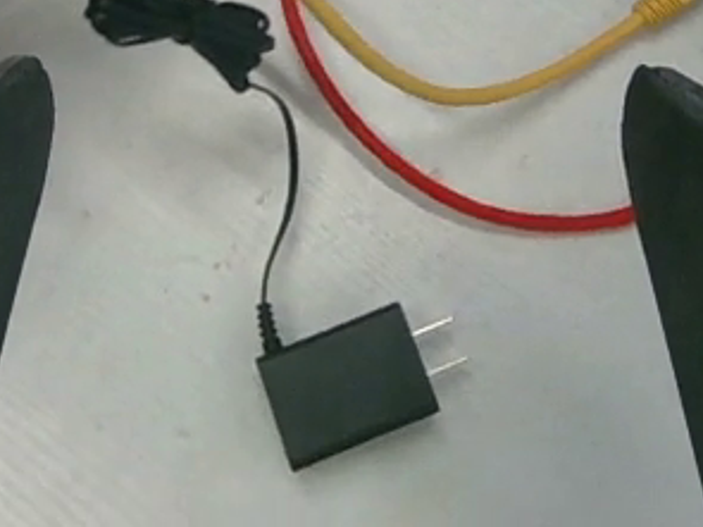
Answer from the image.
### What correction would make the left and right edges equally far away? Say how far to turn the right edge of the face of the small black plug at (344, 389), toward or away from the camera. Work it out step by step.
Normal (right, down, forward): (0.02, -0.15, -0.99)
Result: Turn it toward the camera by 1 degree

